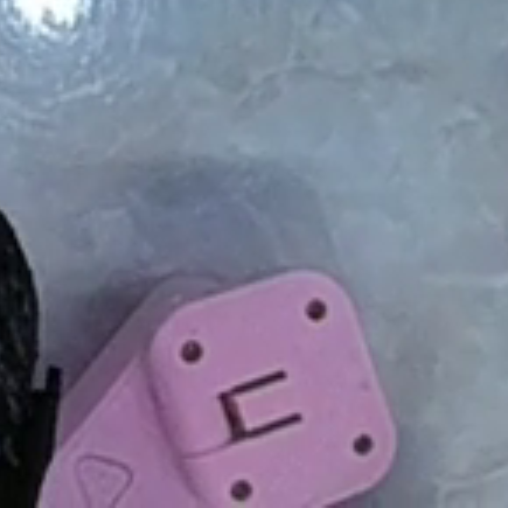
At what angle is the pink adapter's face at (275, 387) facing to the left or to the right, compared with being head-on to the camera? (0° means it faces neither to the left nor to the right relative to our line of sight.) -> to the right by 18°
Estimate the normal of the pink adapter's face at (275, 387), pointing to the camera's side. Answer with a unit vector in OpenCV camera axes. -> x=0.29, y=0.02, z=-0.96
